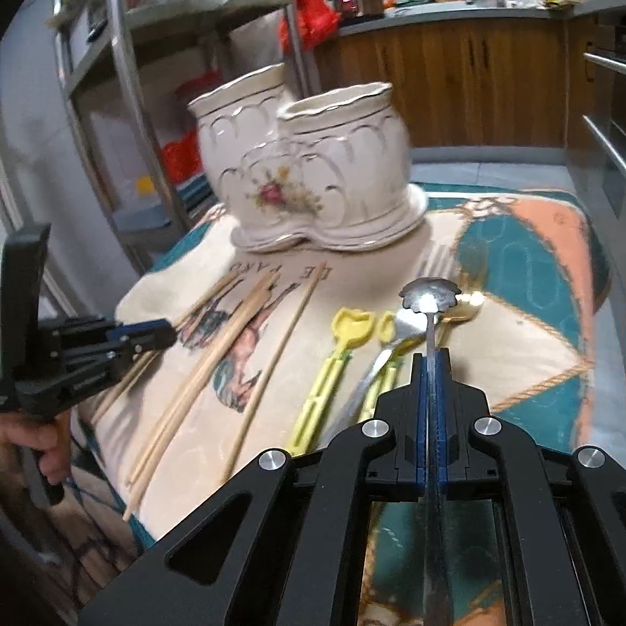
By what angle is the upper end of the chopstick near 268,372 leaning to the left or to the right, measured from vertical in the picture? 25 deg to the right.
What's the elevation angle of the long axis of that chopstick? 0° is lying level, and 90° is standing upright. 1 deg.
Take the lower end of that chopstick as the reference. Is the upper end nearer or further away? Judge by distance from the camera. Further away.
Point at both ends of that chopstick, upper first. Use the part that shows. 326,262 and 221,485
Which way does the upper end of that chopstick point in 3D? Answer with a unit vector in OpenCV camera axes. (0.38, -0.74, 0.56)
